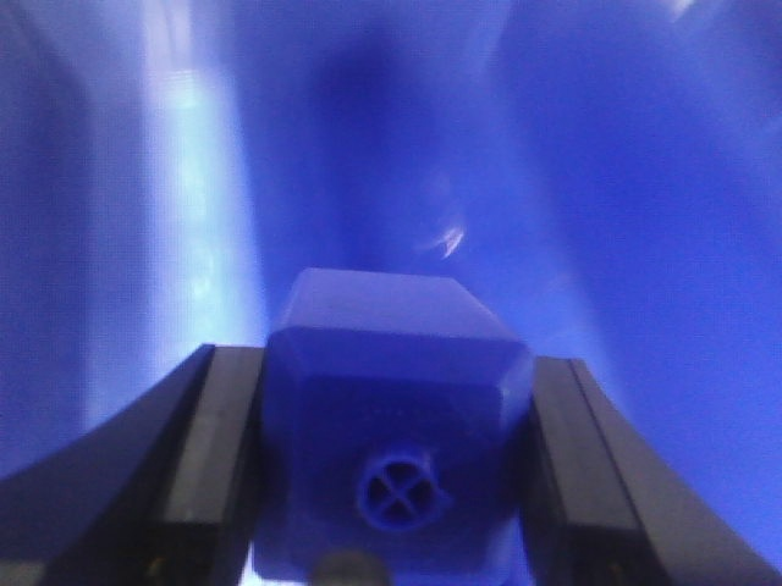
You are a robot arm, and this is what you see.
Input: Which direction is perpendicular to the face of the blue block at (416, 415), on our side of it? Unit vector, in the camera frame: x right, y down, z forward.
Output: (0.04, 0.32, -0.95)
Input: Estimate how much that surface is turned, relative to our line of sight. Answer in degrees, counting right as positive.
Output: 5
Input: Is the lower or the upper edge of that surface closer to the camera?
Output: Upper.
